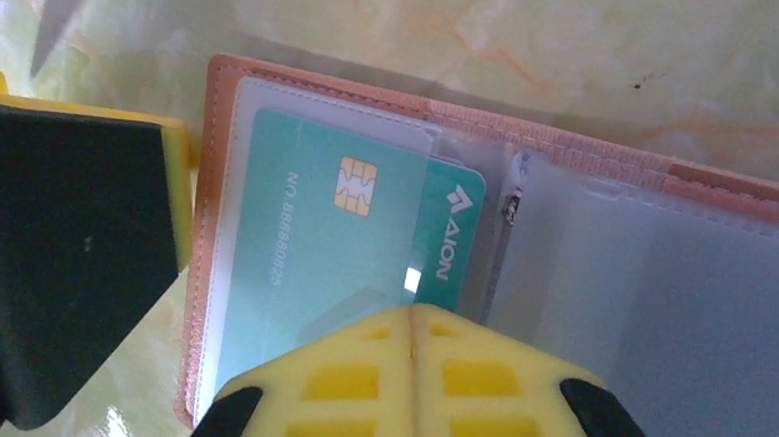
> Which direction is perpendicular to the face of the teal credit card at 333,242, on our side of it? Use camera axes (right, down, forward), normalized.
x=-0.47, y=0.21, z=-0.86
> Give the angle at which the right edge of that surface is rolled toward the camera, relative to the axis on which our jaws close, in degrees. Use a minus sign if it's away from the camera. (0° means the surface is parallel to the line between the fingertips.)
26
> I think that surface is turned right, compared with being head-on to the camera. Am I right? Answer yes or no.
No
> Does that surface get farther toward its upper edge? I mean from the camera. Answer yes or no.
No
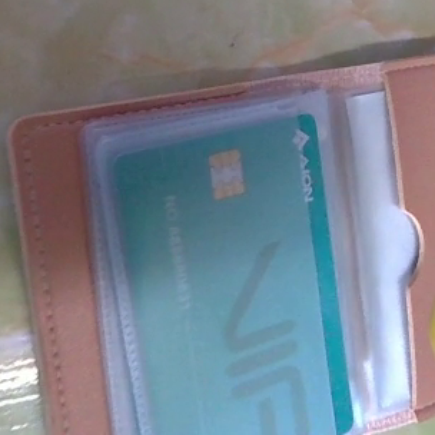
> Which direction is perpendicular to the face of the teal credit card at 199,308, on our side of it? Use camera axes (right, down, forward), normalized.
x=0.44, y=0.20, z=-0.88
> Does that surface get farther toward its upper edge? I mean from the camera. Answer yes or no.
No
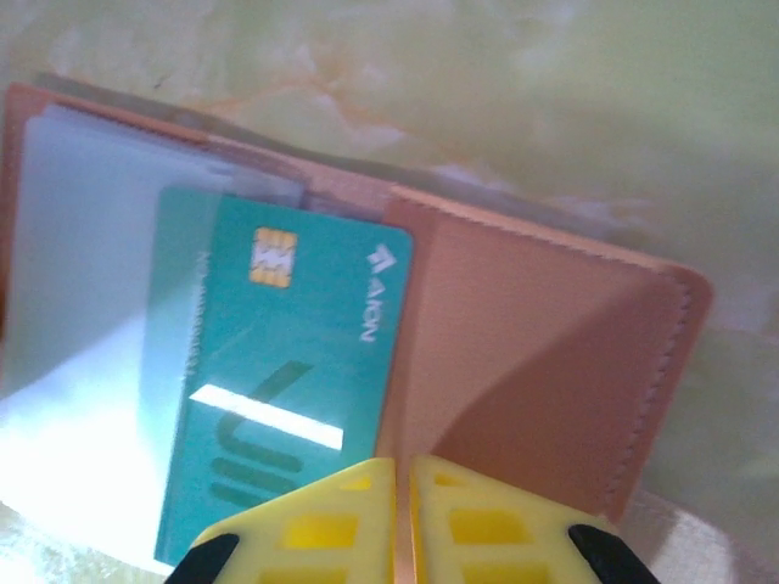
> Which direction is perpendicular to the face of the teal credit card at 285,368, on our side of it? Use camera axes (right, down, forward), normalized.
x=-0.22, y=0.13, z=-0.97
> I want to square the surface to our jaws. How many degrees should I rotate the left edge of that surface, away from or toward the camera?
Turn it toward the camera by 12°
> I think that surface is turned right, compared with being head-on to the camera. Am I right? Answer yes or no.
No
